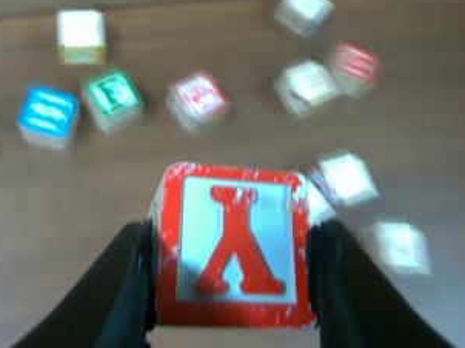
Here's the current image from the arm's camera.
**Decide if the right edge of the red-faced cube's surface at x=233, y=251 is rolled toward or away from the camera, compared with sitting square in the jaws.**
away

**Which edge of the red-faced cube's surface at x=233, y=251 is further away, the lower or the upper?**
upper

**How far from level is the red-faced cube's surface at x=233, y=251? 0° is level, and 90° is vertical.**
5 degrees

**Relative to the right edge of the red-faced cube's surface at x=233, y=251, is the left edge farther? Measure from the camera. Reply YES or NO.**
NO

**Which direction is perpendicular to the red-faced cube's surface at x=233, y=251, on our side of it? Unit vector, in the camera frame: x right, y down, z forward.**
(0.17, -0.33, -0.93)

